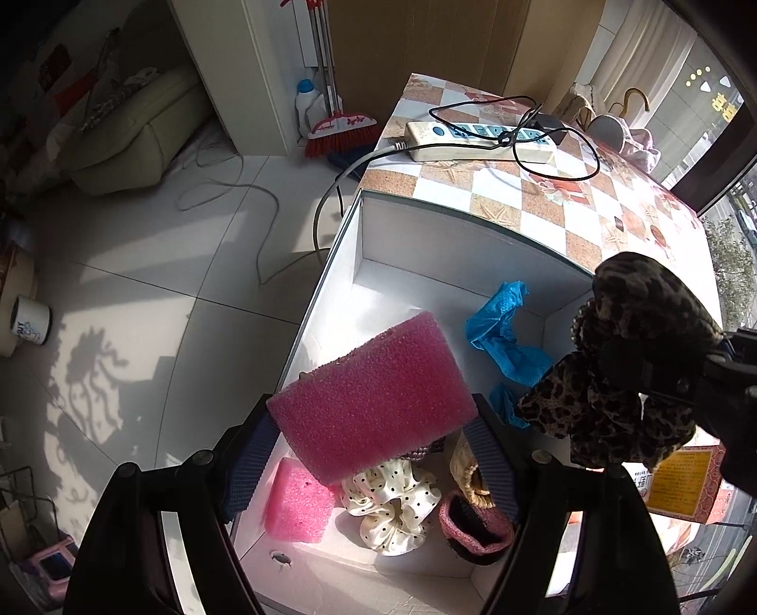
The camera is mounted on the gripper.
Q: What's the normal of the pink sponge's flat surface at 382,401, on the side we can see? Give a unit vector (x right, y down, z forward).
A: (-0.03, -0.01, -1.00)
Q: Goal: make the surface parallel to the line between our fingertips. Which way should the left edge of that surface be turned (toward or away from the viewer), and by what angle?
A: Turn it 4 deg toward the viewer.
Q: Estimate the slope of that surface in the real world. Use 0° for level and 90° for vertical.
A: 19 deg.
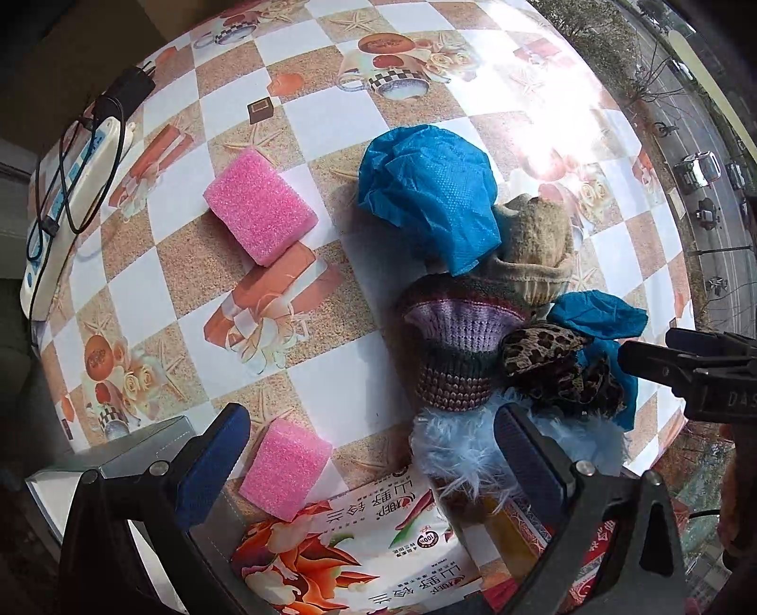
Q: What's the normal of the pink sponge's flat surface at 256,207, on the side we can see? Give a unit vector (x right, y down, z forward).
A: (0.03, 0.09, -1.00)
